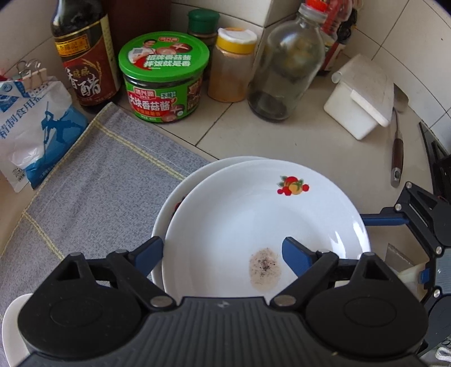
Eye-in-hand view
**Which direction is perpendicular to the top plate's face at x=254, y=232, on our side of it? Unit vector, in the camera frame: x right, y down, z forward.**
x=0.15, y=-0.20, z=-0.97

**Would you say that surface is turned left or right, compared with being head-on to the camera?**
Right.

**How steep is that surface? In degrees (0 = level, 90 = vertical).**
14 degrees.

